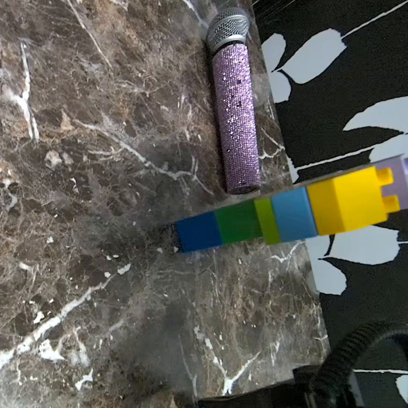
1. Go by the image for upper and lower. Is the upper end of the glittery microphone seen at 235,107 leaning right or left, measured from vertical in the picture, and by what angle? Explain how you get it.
Ends: upper 223,9; lower 245,193
Result: 7 deg left.
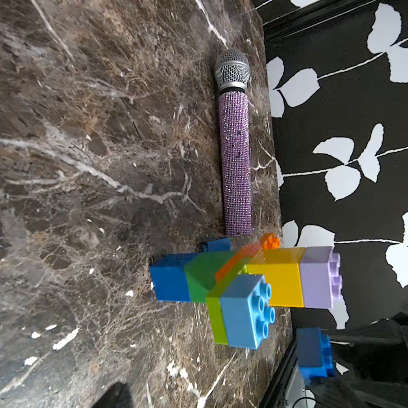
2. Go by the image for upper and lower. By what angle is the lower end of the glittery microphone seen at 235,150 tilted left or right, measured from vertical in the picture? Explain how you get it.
Ends: lower 238,235; upper 232,48
Result: 2 deg right.
